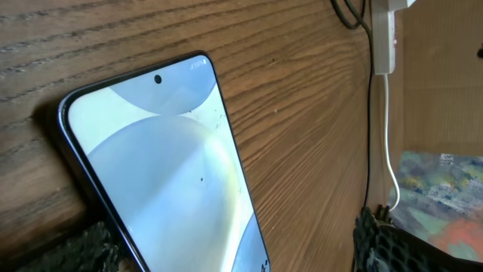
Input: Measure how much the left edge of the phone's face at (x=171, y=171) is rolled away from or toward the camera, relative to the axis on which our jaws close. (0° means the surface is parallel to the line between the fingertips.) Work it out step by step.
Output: Normal (right, down, forward): x=0.79, y=0.03, z=-0.61
Line between the fingertips: x=1.00, y=0.01, z=0.00
Result: toward by 52 degrees
